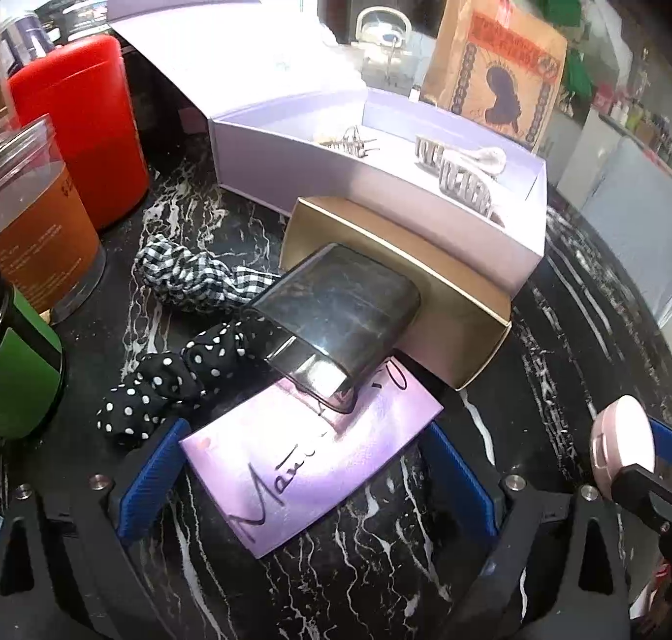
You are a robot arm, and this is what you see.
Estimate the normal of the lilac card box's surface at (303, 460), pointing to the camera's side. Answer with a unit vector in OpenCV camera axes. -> (0.14, -0.55, -0.82)
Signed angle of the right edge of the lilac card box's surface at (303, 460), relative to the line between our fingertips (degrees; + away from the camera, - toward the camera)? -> 2
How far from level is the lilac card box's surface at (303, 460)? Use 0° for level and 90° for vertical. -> 2°
